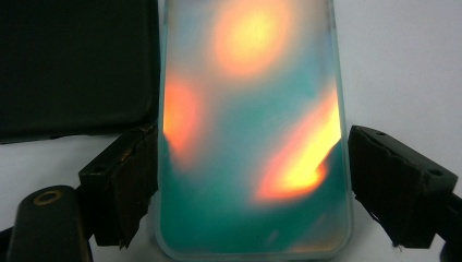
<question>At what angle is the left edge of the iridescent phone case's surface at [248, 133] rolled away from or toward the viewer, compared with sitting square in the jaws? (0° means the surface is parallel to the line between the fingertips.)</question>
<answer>0 degrees.</answer>
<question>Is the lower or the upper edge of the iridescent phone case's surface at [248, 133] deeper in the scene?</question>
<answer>The upper edge.</answer>
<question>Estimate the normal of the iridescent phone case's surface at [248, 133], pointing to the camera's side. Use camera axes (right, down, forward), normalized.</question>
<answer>(-0.01, -0.20, -0.98)</answer>
